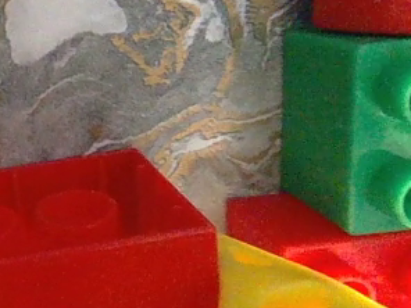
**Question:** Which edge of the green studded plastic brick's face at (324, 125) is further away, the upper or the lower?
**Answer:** the lower edge

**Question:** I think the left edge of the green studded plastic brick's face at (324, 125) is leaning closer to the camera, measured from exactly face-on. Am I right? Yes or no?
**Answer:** no

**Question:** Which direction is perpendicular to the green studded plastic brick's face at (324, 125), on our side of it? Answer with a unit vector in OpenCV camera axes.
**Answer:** x=-0.90, y=0.13, z=-0.42

